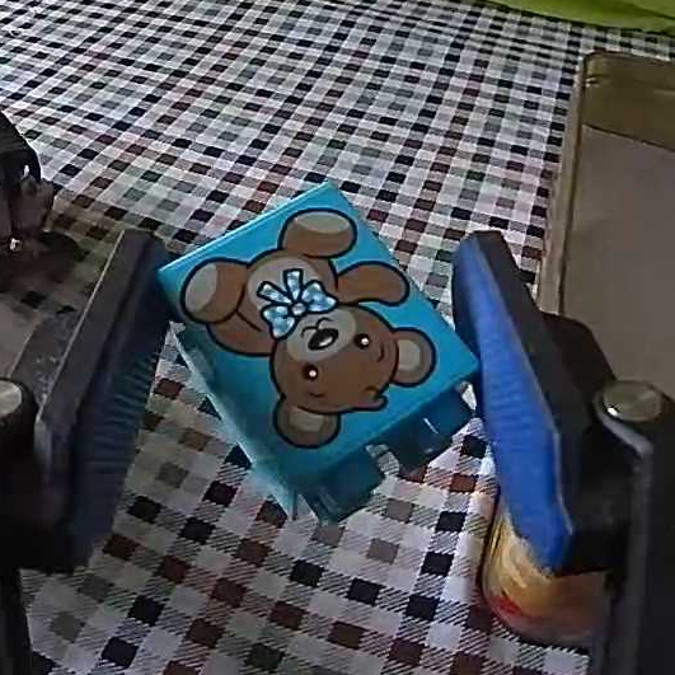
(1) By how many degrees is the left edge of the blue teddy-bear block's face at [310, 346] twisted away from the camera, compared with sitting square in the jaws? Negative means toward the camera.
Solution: 0
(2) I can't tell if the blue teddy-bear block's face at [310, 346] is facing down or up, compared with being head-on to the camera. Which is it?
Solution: Up.
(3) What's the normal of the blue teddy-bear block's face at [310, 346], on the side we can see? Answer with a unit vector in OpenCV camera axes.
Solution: x=0.04, y=-0.37, z=-0.93
